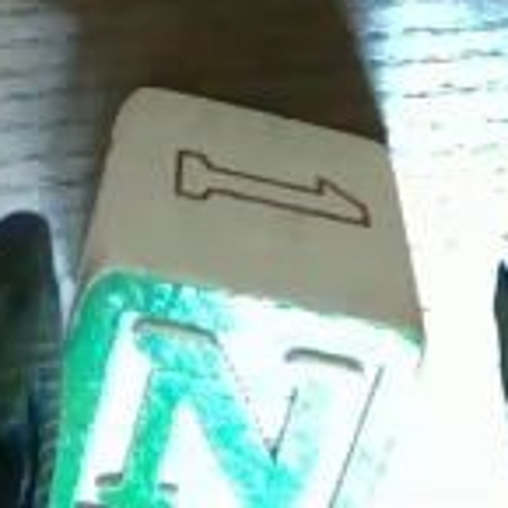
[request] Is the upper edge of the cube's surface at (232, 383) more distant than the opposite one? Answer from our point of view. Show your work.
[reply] Normal (right, down, forward): x=0.05, y=0.47, z=-0.88
Result: no
